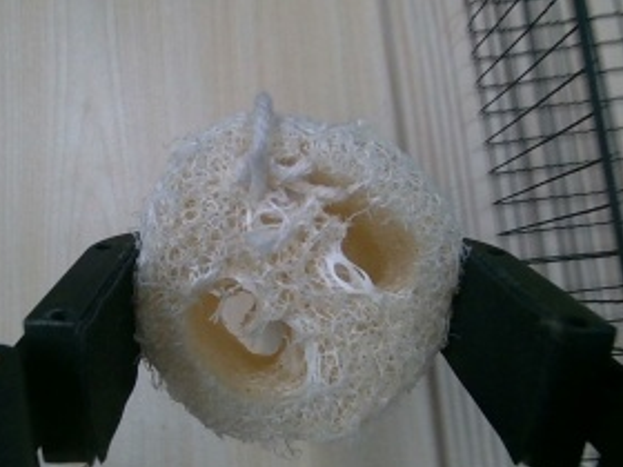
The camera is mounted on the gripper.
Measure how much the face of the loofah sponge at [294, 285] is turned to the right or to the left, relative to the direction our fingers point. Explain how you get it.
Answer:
Normal (right, down, forward): x=0.15, y=-0.06, z=-0.99
Fingers: x=-0.14, y=-0.32, z=0.94
Result: Right by 1 degree
